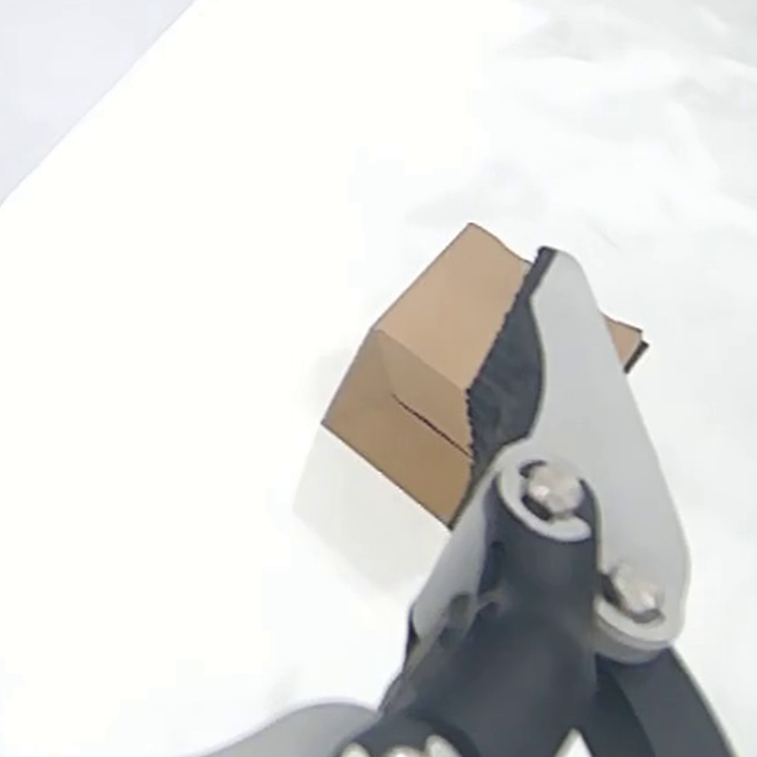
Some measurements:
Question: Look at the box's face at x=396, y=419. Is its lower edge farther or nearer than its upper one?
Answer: farther

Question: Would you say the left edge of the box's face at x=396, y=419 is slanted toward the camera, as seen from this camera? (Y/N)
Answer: N

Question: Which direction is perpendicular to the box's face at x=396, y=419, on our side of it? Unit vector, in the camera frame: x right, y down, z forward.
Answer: [-0.51, 0.61, -0.60]

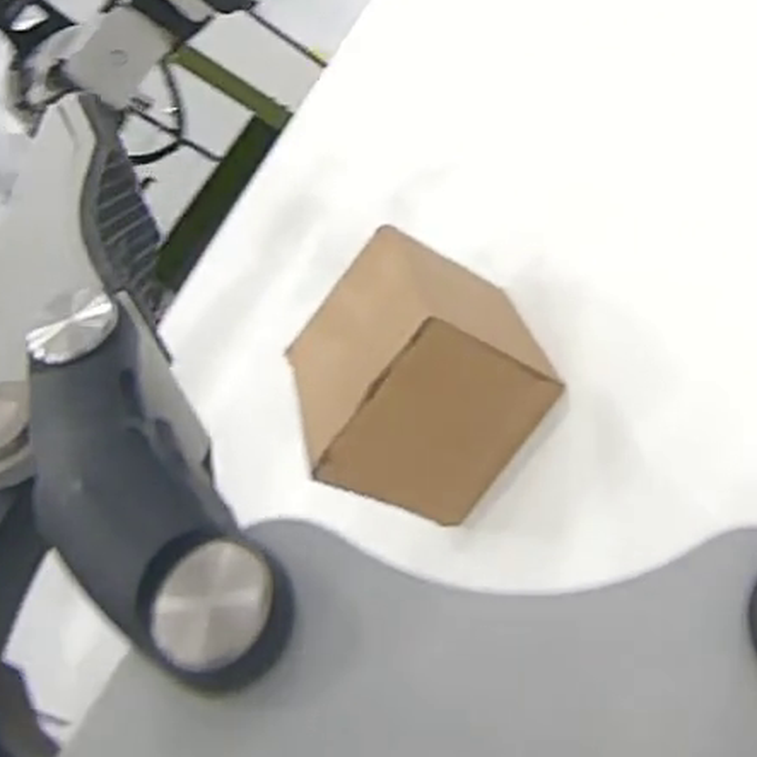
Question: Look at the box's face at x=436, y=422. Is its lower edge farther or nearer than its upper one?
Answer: farther

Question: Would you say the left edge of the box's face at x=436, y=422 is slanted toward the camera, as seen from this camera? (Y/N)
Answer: Y

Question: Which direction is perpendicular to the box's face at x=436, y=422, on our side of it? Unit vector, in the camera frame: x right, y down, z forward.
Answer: [0.17, 0.58, -0.79]

